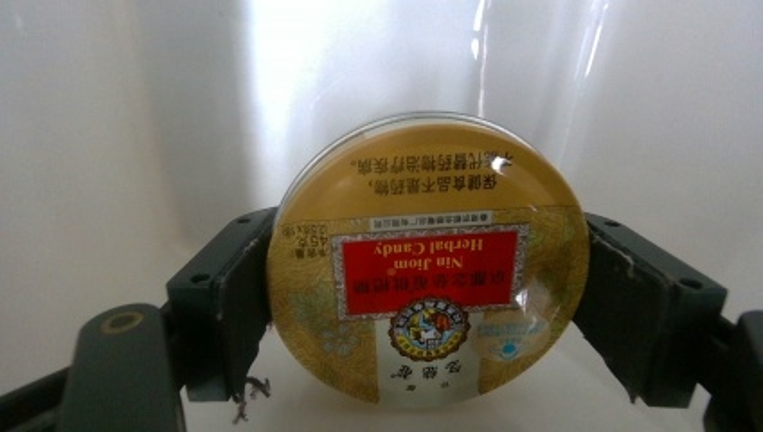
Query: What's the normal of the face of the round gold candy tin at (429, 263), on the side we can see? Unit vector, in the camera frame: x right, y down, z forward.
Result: [0.05, 0.35, -0.94]
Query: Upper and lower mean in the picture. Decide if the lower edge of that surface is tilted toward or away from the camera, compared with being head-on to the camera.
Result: Away.
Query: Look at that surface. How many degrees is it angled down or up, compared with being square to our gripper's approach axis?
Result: 2 deg down.
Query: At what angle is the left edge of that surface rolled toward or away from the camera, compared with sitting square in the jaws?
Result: 3 deg toward.
